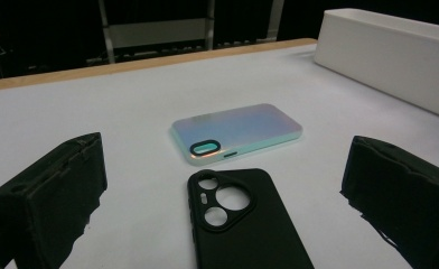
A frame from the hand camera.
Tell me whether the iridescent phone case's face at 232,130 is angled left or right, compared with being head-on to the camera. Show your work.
Normal (right, down, forward): x=0.11, y=-0.80, z=-0.59
Result: Right

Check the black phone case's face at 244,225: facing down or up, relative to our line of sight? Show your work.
Normal (right, down, forward): x=0.08, y=-0.80, z=-0.59
Result: Up

